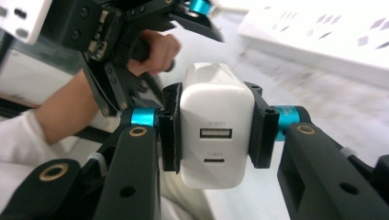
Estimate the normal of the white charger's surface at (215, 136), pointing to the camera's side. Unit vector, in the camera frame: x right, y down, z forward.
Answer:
(-0.01, 0.34, -0.94)
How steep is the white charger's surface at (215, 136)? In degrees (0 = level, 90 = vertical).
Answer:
63°
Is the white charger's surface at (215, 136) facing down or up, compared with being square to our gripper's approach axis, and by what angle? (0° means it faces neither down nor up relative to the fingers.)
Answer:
2° down
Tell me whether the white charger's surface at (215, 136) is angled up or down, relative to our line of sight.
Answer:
down
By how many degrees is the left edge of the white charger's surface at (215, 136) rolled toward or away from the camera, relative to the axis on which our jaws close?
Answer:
1° away
